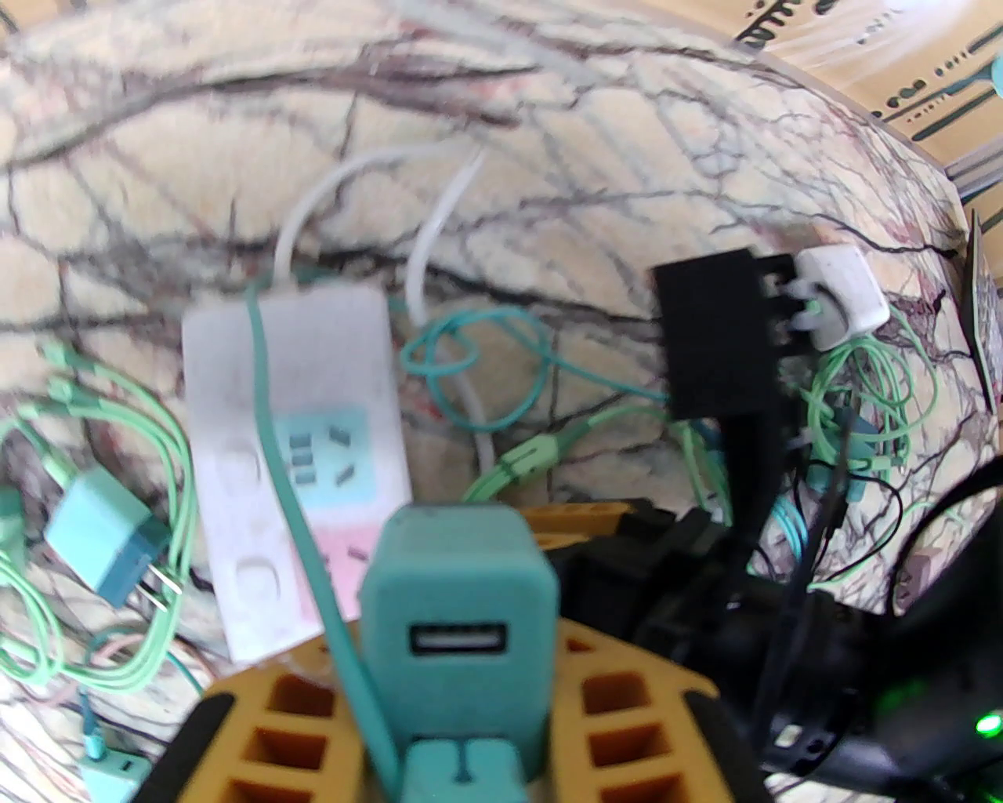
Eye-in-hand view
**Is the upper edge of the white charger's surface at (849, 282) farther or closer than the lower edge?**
farther

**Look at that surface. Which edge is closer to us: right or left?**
the left edge

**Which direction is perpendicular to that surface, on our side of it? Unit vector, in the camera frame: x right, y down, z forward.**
x=0.13, y=-0.27, z=-0.95

